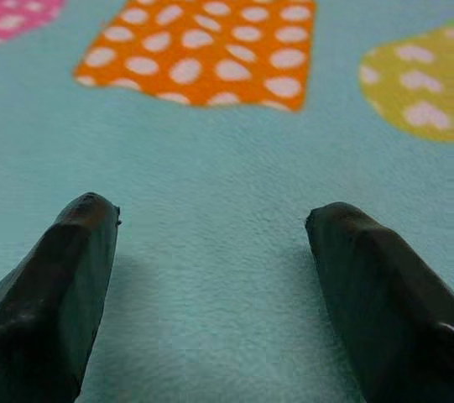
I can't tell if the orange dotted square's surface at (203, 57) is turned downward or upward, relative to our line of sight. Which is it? upward
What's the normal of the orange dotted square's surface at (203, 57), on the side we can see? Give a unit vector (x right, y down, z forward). [0.06, -0.61, -0.79]
